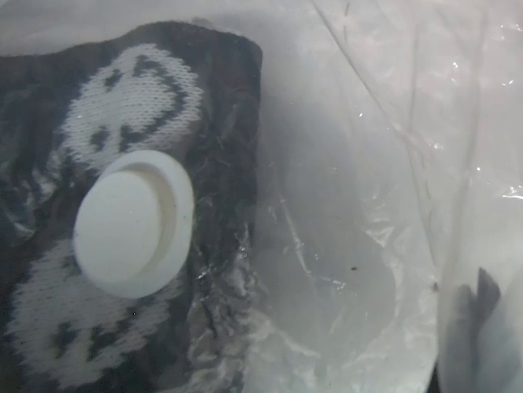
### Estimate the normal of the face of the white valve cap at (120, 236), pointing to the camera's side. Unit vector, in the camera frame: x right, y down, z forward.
(-0.43, -0.09, -0.90)

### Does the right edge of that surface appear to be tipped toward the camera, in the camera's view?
Yep

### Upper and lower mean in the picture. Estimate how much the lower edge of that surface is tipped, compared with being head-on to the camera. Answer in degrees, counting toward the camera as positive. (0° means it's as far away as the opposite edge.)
3

